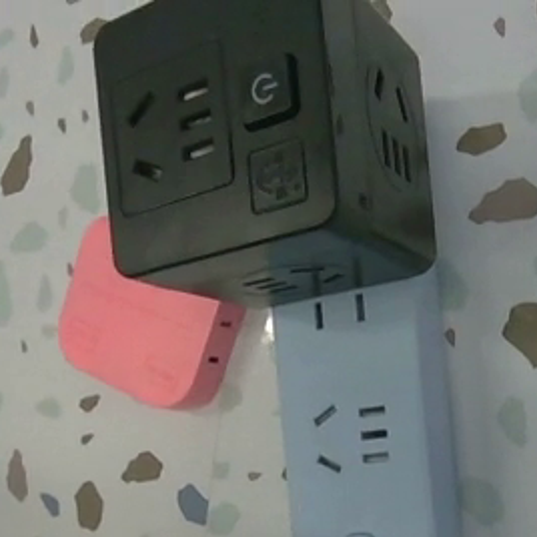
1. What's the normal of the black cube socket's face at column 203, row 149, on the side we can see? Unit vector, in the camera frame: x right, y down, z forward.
x=-0.49, y=-0.16, z=-0.85
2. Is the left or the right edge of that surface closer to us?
the right edge
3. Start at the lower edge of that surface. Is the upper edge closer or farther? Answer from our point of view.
farther
